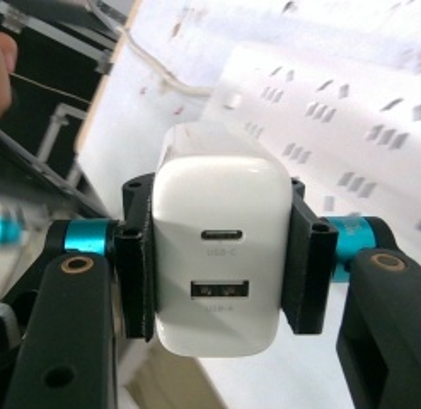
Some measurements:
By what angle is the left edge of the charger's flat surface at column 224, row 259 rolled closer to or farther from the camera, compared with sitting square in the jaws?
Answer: farther from the camera by 3°
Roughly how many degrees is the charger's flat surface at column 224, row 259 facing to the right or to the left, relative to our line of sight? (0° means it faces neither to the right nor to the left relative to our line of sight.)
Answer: to the right by 5°
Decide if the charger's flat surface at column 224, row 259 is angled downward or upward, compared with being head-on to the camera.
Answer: downward
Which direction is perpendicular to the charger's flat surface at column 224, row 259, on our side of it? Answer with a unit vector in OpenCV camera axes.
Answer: (0.05, 0.30, -0.95)
